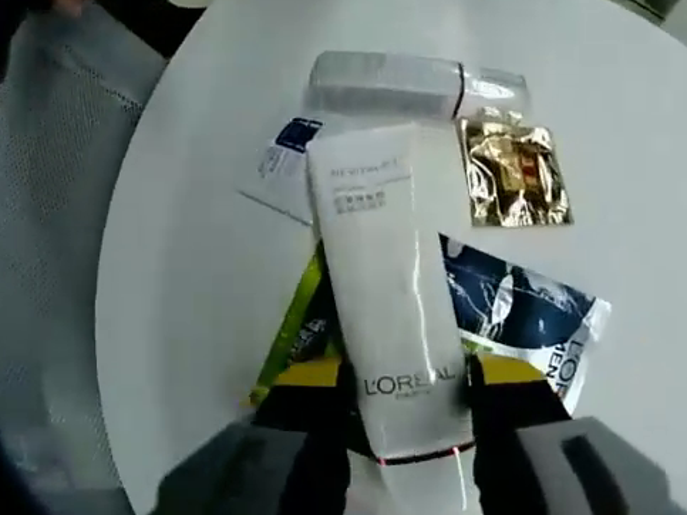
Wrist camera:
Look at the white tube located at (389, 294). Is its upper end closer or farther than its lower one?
farther
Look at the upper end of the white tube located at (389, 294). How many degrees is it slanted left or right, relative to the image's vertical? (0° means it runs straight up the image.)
left by 12 degrees
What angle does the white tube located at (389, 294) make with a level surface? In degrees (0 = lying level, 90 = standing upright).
10 degrees
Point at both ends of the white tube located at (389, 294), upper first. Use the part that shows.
(359, 130) and (427, 453)
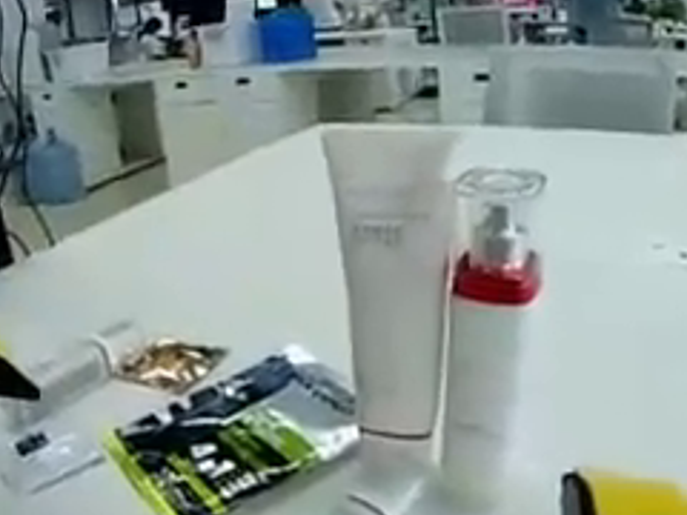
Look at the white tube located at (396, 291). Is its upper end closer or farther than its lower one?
closer
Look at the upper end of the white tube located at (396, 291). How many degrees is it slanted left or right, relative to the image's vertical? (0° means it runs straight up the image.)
left by 2 degrees
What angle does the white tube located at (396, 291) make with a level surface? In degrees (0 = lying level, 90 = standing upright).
85 degrees
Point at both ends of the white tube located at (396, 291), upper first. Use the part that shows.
(385, 125) and (398, 457)
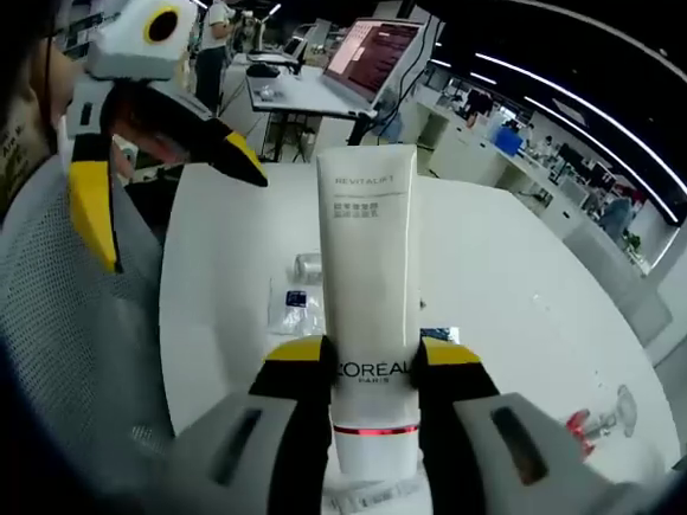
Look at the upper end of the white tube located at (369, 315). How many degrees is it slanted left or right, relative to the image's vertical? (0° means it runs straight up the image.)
left by 1 degree
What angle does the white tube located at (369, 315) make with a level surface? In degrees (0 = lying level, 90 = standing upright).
38 degrees
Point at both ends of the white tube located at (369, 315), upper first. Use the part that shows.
(367, 145) and (374, 479)
